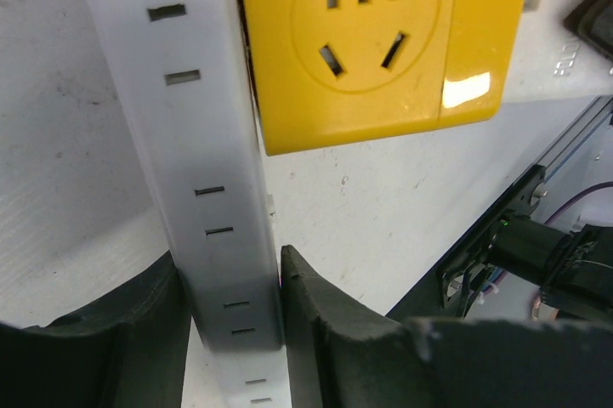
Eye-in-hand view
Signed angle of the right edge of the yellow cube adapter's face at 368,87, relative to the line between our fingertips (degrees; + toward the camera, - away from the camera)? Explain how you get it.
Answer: Normal (right, down, forward): [0.03, 0.49, -0.87]
Line between the fingertips: [0.99, 0.01, 0.14]
Result: 5
